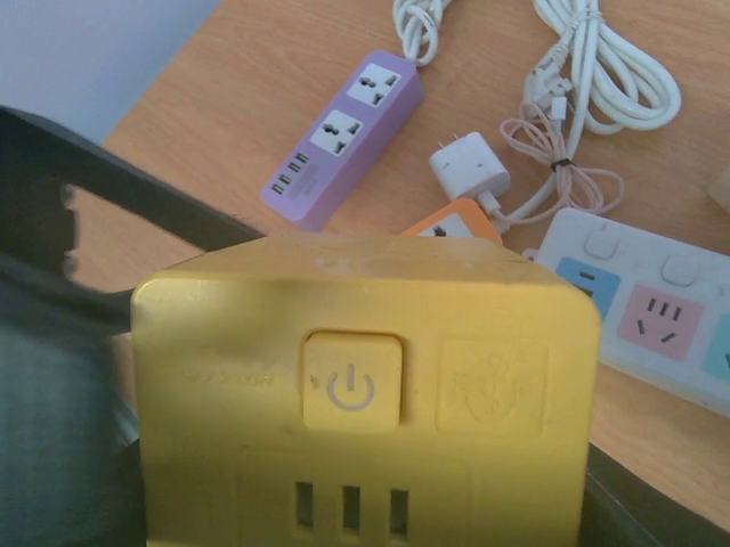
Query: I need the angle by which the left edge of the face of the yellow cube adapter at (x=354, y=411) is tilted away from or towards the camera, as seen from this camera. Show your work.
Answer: Normal (right, down, forward): (-0.06, 0.15, -0.99)
Result: 5 degrees away
